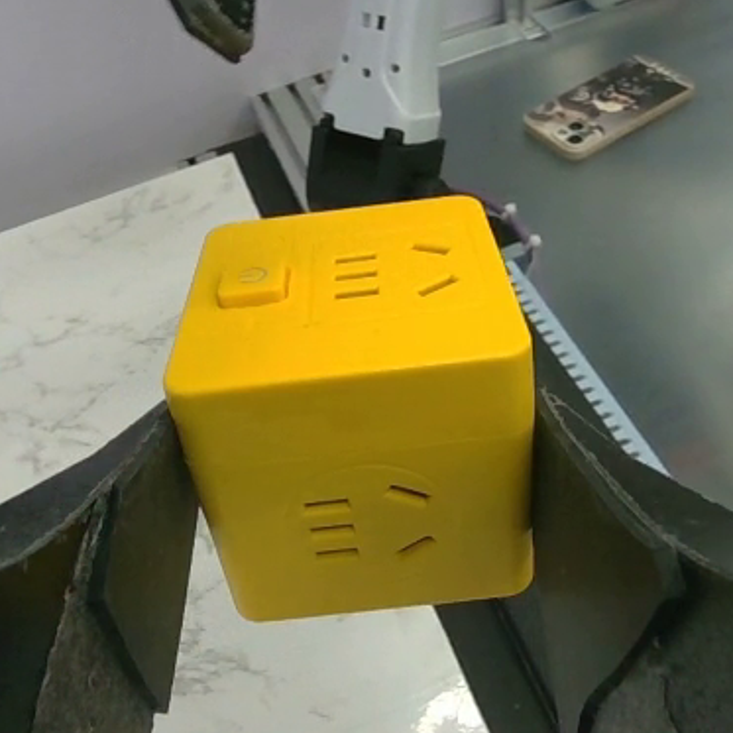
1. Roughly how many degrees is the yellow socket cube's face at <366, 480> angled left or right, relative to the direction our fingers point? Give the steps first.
Normal (right, down, forward): [0.03, 0.57, -0.82]
Fingers: [0.00, -0.81, 0.59]
Result: right by 2 degrees
